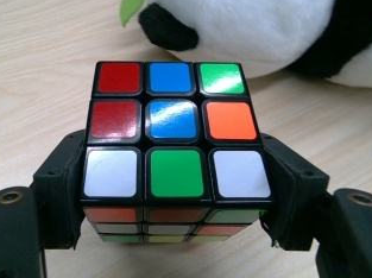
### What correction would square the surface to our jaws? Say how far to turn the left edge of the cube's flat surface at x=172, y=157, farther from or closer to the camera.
turn it 1 degree farther from the camera

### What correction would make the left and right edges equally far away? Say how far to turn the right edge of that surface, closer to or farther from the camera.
turn it 7 degrees closer to the camera

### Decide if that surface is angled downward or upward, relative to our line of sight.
upward

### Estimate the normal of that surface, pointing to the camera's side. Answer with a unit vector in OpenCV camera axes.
(0.15, -0.46, -0.87)

